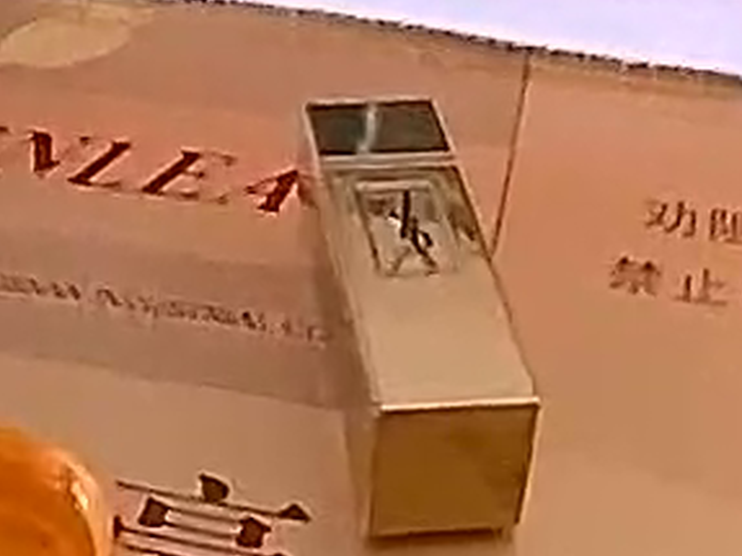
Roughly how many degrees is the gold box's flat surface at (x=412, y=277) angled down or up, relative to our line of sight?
up by 51 degrees

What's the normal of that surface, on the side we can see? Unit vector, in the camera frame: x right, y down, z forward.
x=-0.02, y=-0.78, z=-0.62

